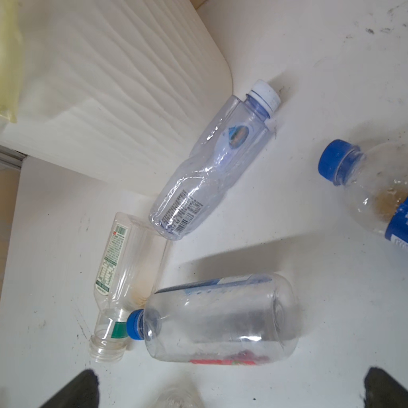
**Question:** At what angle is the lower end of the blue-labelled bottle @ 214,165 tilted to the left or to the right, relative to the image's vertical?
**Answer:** 37° left

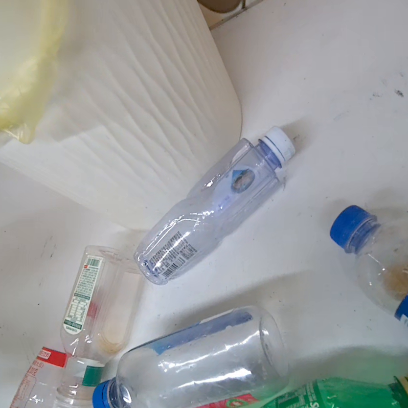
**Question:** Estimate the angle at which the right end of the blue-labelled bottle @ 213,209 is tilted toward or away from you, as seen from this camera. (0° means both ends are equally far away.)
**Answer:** 0°

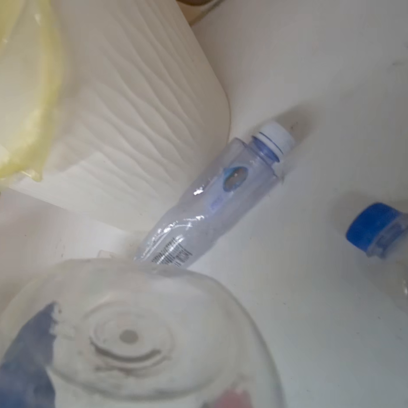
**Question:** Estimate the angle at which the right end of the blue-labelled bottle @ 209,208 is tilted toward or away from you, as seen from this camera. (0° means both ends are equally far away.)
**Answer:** 2° toward

